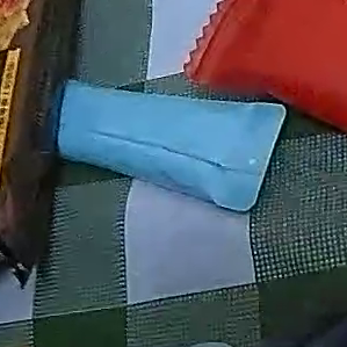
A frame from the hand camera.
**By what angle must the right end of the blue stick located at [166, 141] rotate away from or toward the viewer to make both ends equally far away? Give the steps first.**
Ends: right [275, 167]; left [57, 113]
Axis, left to right (right, down, forward): x=0.76, y=0.18, z=-0.62
Result: Turn it 40° away from the viewer

